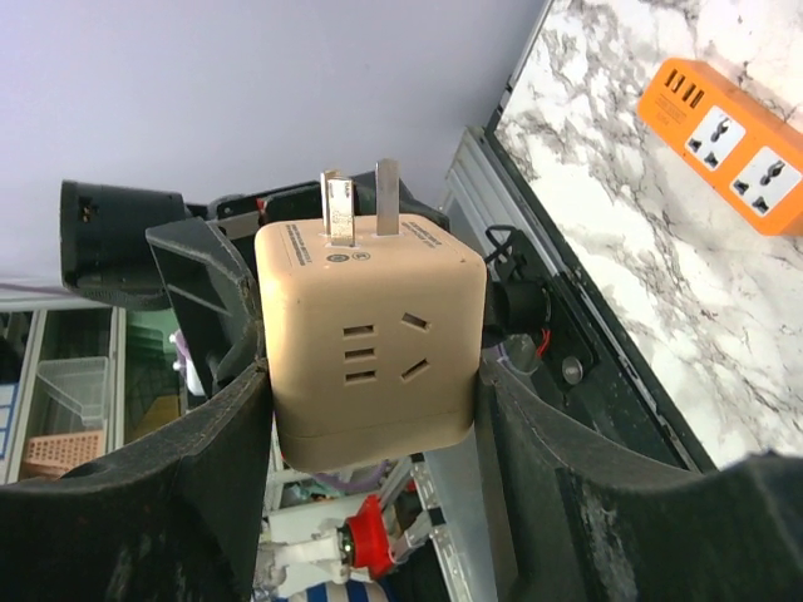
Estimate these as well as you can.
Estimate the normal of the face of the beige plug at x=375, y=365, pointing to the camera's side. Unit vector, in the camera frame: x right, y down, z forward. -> (0.29, 0.38, -0.88)
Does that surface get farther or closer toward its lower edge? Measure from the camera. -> Farther.
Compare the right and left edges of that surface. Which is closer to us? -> Left.
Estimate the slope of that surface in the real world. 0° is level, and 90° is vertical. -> 85°.
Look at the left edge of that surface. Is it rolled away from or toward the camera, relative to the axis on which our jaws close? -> Toward.
